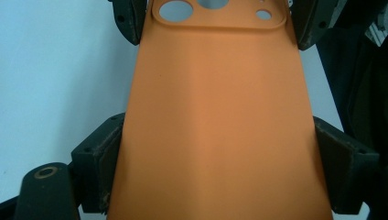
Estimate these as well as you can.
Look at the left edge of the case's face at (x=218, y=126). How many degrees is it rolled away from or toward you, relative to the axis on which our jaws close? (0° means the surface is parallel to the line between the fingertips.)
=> 1 degree toward me.
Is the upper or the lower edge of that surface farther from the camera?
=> The upper edge.
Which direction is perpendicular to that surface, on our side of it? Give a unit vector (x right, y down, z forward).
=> [0.01, -0.40, -0.92]
